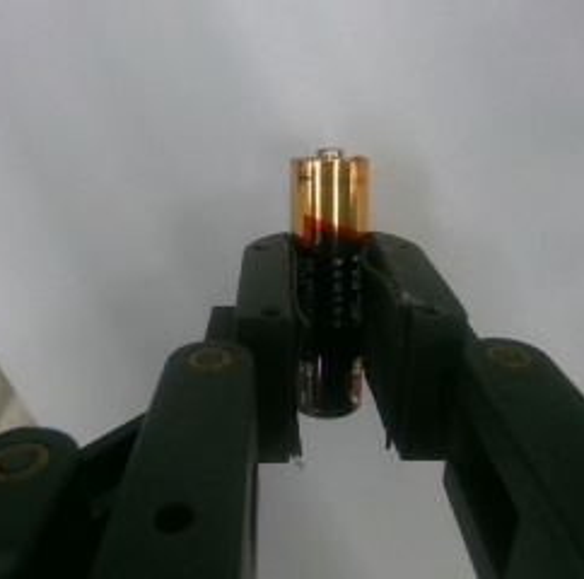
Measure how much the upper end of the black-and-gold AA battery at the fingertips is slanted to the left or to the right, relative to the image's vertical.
0°.

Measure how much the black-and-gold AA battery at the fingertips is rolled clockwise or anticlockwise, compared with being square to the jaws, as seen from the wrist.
Anticlockwise by 2°.

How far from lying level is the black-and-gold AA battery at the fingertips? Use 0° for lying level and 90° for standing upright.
7°.

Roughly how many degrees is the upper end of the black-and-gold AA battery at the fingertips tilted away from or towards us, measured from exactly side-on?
Towards by 19°.

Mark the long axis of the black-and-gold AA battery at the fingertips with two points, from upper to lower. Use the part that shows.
(x=331, y=150) and (x=332, y=416)

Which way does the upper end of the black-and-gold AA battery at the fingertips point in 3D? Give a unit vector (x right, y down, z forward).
[-0.03, -0.95, -0.32]

